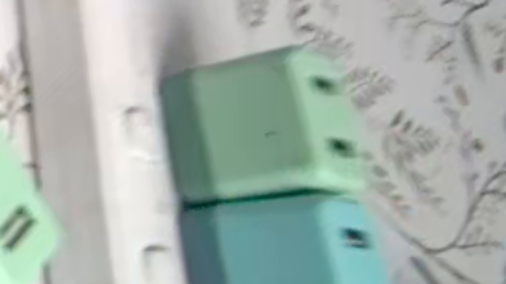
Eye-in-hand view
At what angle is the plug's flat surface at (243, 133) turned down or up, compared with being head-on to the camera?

8 degrees up.

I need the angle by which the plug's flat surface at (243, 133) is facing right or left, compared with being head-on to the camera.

34 degrees left.

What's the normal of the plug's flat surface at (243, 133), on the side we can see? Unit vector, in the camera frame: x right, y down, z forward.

[-0.55, -0.11, -0.83]

